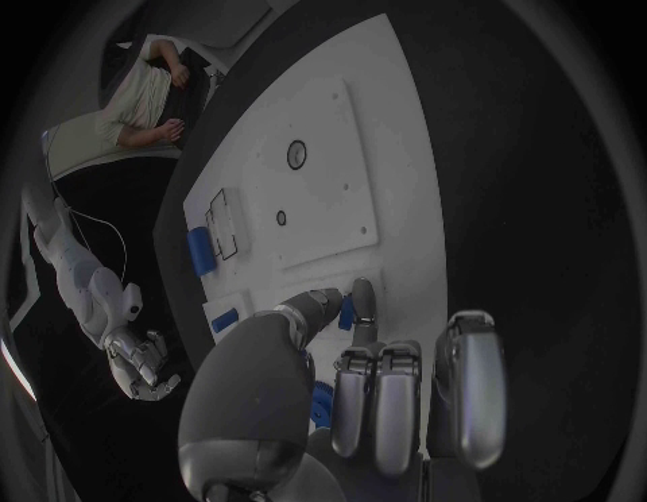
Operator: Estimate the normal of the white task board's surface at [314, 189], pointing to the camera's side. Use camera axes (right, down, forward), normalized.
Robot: x=-0.51, y=0.15, z=-0.85
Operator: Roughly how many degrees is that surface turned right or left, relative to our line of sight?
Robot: 33° left
